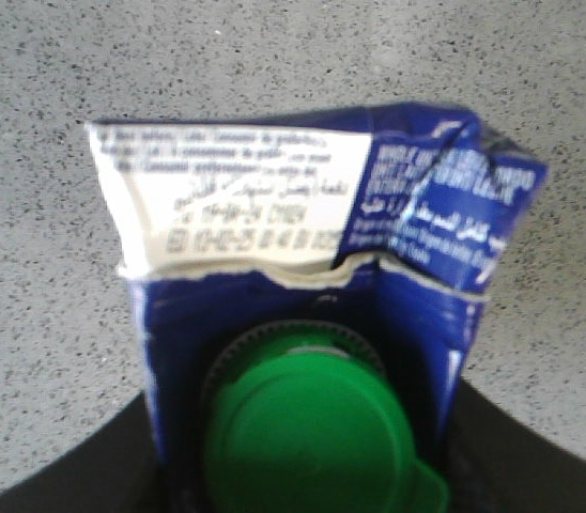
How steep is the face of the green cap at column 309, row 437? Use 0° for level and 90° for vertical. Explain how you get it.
Normal (right, down, forward): [0.00, 0.10, -0.99]
Up: [0.04, -0.05, -1.00]
Result: 9 degrees
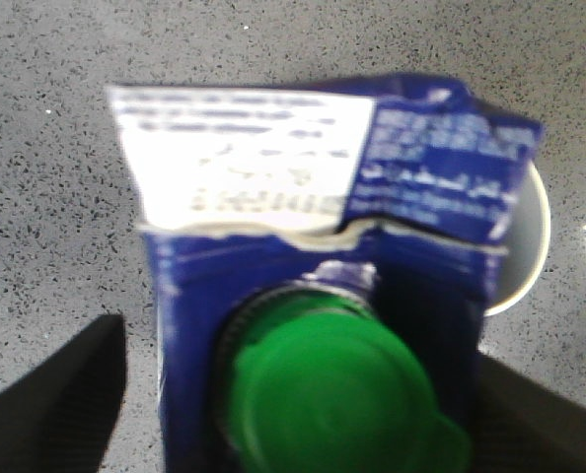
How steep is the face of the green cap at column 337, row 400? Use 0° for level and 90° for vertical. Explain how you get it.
Normal (right, down, forward): [0.18, -0.04, -0.98]
Up: [0.30, -0.07, -0.95]
Result: 7 degrees
